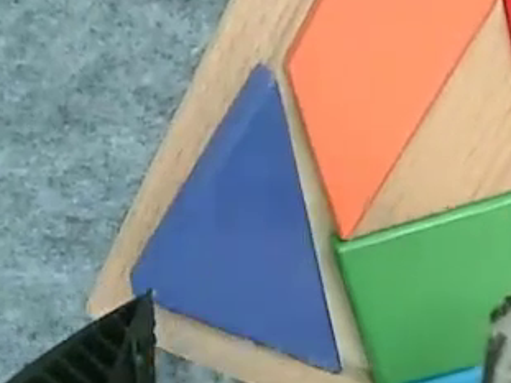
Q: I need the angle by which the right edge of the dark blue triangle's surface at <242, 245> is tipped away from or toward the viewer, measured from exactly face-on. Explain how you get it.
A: Normal (right, down, forward): [0.08, 0.36, -0.93]
Result: away by 4°
